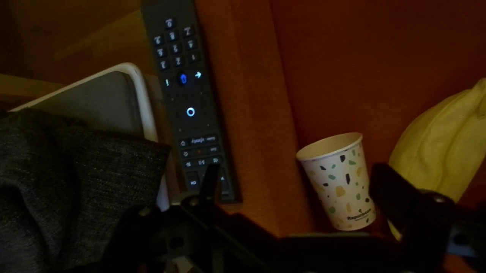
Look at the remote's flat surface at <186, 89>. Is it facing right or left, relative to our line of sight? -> Left.
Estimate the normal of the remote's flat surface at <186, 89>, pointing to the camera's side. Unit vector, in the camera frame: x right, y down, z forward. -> [-0.22, 0.20, -0.95]
